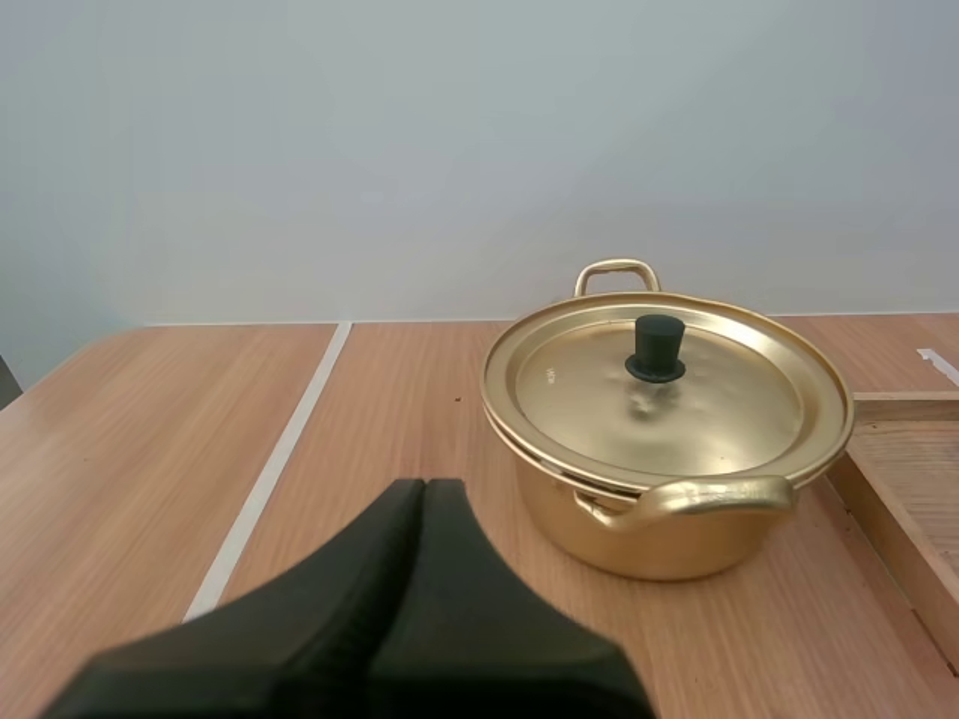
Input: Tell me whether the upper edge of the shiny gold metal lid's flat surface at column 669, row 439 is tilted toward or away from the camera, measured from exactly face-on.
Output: away
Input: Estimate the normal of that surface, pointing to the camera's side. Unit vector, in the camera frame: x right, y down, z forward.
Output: x=-0.04, y=-0.84, z=-0.53
